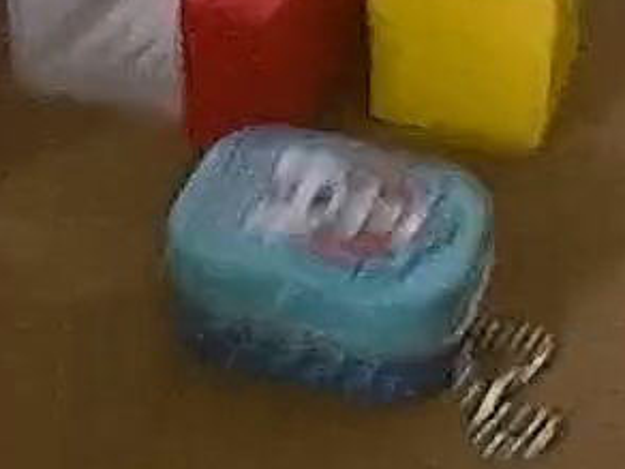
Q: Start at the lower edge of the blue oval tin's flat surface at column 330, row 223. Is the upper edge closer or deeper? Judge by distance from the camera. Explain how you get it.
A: Normal (right, down, forward): x=0.01, y=-0.68, z=-0.73
Result: deeper
